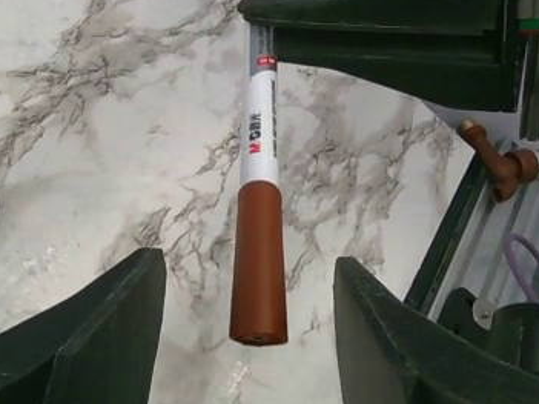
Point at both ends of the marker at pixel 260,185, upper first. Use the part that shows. 260,25 and 259,344
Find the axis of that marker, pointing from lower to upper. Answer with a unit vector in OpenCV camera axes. (-0.01, -0.78, 0.63)
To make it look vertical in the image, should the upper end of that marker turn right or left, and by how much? 0°
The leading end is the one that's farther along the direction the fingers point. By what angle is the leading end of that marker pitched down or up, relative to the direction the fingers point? 0°
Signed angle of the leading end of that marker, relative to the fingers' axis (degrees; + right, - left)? 0
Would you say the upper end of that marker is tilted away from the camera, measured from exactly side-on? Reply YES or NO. YES
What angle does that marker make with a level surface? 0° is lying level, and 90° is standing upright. 13°
